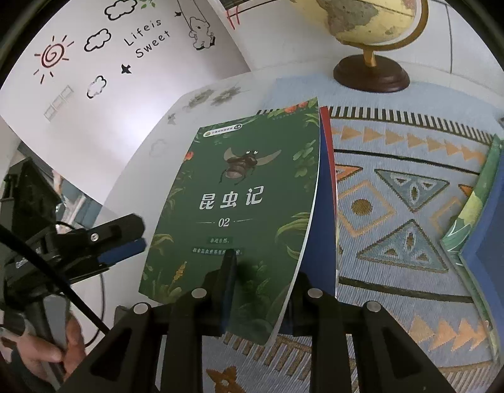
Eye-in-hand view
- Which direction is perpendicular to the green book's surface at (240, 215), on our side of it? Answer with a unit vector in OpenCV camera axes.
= (-0.42, -0.53, -0.73)
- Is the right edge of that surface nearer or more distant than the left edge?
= Nearer
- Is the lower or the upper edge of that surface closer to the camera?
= Lower
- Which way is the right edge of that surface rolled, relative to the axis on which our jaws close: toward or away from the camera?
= Toward
